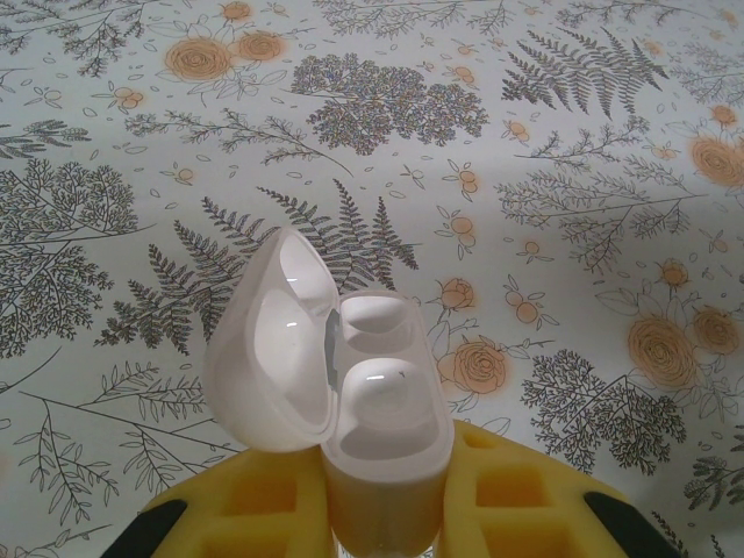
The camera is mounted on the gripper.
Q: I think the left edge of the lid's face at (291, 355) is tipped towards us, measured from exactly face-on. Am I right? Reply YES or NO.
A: YES
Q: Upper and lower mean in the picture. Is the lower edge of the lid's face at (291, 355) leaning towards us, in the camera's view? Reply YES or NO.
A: YES
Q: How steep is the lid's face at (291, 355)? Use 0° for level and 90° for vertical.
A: 58 degrees
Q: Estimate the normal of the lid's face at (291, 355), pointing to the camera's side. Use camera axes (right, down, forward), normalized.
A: [0.84, -0.51, -0.21]
